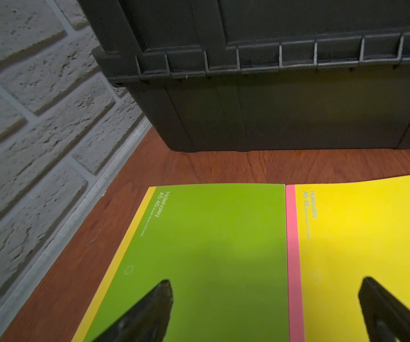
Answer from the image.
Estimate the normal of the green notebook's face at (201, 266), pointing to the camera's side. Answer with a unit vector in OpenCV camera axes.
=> (-0.37, -0.66, -0.66)
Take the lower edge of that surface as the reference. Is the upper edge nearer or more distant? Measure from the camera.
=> more distant
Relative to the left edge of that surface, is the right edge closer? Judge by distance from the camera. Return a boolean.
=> true
